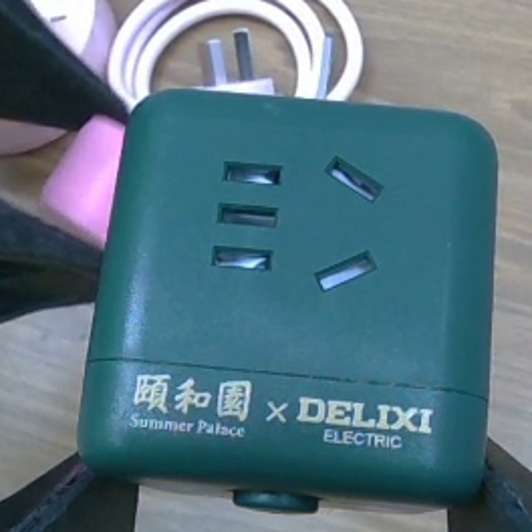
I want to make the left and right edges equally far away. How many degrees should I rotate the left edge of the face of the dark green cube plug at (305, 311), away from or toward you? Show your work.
Normal (right, down, forward): x=-0.05, y=-0.31, z=-0.95
Result: 0°
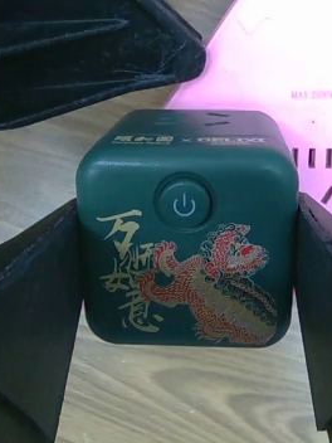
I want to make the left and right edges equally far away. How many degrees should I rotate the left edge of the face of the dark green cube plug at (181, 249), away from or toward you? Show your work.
Normal (right, down, forward): x=-0.08, y=0.36, z=-0.93
Result: turn it toward me by 3°
